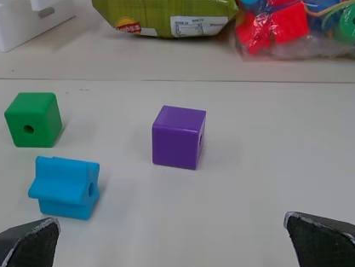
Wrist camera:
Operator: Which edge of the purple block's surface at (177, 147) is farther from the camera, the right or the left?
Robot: Left.
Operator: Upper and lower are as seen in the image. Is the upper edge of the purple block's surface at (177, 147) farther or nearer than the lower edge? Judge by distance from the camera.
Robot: Nearer.
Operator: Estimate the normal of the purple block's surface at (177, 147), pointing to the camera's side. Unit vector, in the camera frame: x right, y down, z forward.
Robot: (-0.18, 0.39, -0.90)
